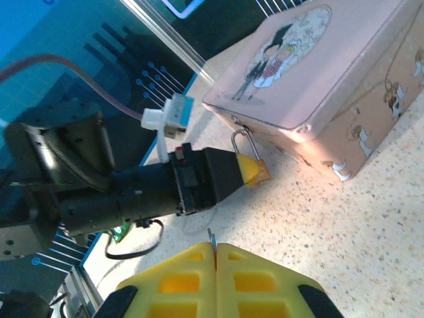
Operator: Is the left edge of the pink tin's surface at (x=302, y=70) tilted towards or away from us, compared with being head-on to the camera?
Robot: Away from us.
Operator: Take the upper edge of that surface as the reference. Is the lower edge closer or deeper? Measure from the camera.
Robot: Closer.
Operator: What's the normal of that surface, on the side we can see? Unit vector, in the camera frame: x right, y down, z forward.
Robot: (-0.70, -0.54, -0.48)
